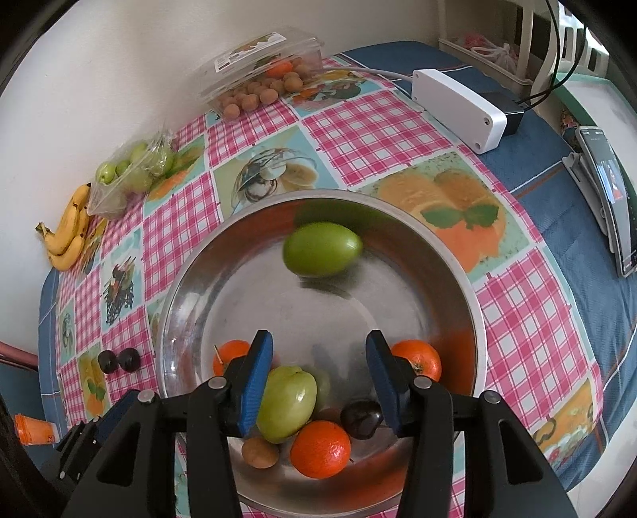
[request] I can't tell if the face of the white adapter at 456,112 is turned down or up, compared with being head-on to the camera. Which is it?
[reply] down
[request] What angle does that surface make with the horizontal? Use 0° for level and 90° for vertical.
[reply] 82°
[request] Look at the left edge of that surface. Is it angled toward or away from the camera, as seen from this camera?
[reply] away
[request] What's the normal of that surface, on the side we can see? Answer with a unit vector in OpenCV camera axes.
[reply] x=-0.90, y=0.43, z=-0.09
